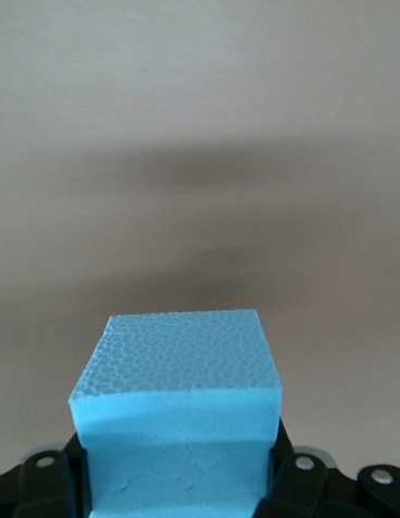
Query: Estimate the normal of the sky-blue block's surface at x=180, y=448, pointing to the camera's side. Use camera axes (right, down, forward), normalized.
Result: (0.05, 0.19, -0.98)
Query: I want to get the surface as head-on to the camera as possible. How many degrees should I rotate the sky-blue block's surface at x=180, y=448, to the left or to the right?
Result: turn it left by 1°
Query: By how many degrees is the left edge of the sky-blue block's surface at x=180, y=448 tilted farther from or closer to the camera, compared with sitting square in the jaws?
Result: closer by 4°
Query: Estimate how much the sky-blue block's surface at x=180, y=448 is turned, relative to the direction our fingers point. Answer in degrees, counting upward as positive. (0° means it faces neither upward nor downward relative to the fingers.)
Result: -7
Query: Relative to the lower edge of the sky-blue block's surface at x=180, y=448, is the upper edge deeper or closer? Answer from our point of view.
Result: closer
